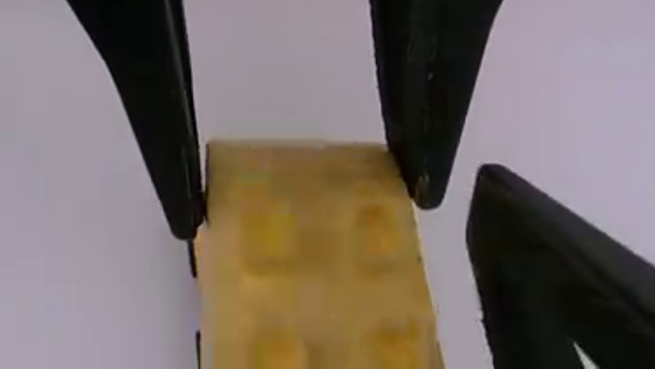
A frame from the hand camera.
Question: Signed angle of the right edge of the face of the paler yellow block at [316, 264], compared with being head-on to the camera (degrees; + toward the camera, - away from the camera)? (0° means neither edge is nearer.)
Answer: -5

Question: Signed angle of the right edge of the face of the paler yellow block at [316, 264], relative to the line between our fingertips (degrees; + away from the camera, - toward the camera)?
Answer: -1

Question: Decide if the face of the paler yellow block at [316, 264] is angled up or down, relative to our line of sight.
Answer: Up.

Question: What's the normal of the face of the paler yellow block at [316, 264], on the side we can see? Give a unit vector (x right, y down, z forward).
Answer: (0.10, -0.44, -0.89)

